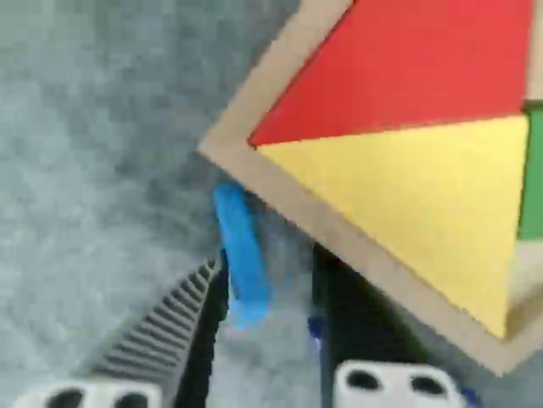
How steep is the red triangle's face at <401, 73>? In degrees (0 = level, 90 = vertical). 2°
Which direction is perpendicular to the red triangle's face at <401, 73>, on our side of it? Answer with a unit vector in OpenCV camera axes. x=-0.03, y=0.33, z=-0.94
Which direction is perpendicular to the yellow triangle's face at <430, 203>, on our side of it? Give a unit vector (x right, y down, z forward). x=-0.02, y=0.36, z=-0.93
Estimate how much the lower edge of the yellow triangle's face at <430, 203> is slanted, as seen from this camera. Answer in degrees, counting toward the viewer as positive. -22
